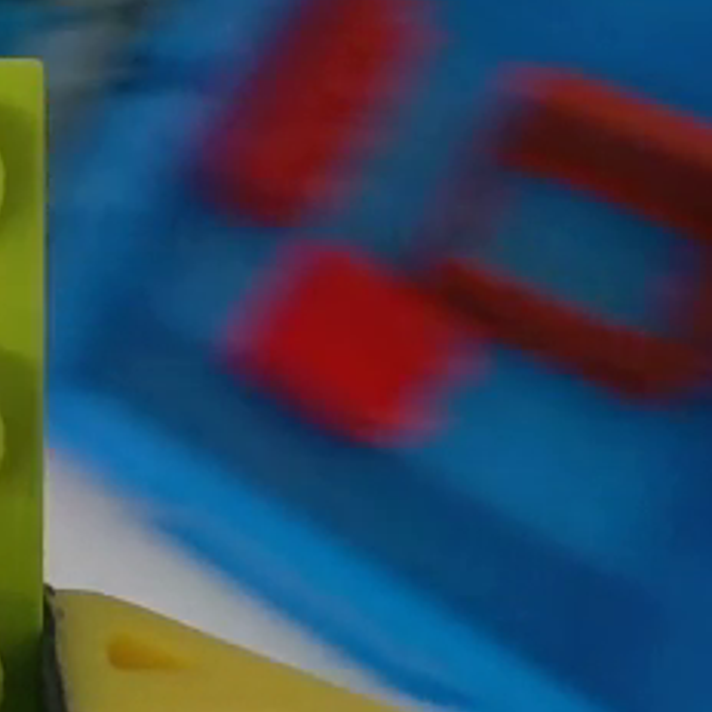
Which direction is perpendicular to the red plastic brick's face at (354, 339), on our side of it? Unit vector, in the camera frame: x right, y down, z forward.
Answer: x=0.19, y=-0.16, z=-0.97
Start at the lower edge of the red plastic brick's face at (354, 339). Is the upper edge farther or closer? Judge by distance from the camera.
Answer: Farther.
